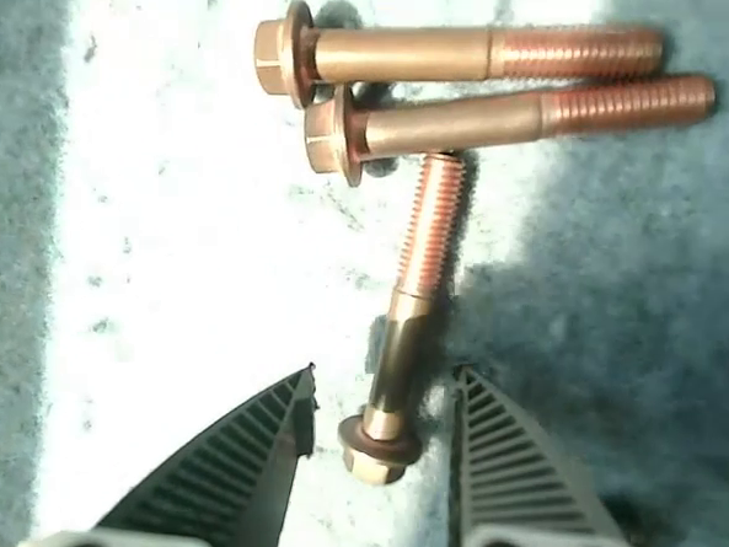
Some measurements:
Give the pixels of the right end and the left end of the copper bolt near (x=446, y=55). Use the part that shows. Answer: (x=662, y=51) and (x=254, y=59)
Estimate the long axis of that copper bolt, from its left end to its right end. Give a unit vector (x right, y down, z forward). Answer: (0.99, 0.05, -0.12)
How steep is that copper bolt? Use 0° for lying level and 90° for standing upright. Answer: 6 deg
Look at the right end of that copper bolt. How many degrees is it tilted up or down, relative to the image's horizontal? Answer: up by 1 deg
